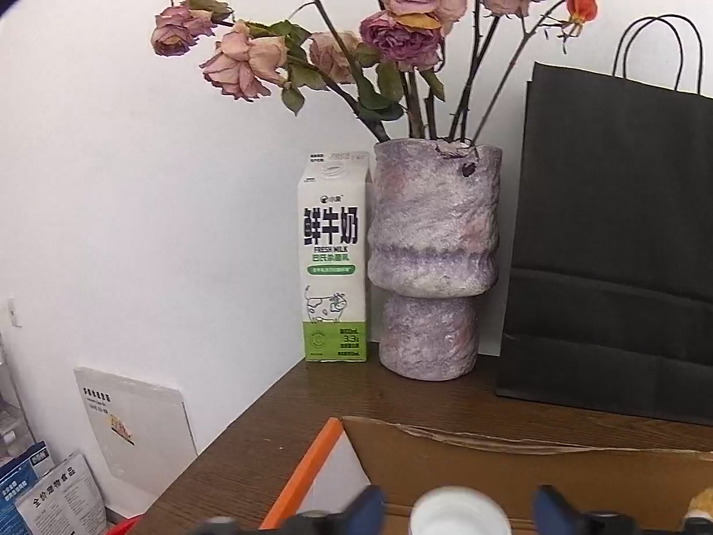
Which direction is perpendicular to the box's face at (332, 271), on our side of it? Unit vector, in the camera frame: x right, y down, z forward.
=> [-0.14, 0.19, -0.97]
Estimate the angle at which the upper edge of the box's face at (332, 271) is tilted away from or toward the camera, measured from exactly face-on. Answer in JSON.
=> {"direction": "toward", "degrees": 12}
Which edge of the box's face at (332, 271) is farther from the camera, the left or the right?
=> Left.
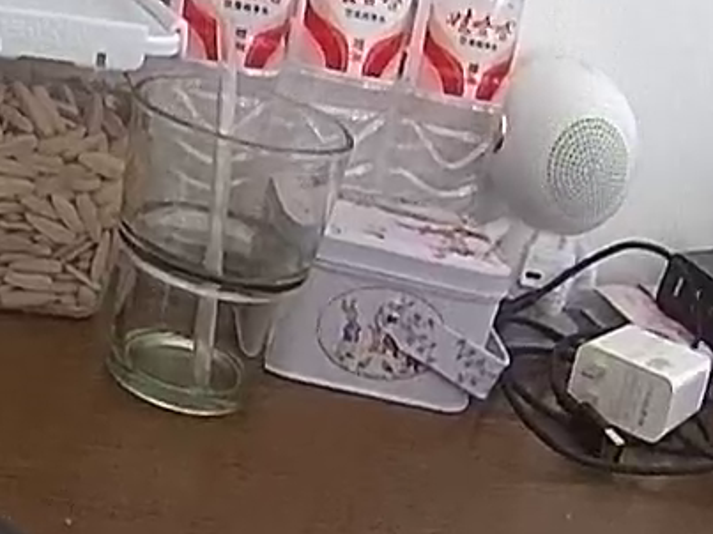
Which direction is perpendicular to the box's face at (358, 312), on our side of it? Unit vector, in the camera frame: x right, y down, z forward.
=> [0.23, 0.31, -0.92]
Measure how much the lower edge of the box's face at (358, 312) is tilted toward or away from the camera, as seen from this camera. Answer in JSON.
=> {"direction": "away", "degrees": 21}
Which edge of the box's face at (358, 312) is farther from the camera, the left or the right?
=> Right.
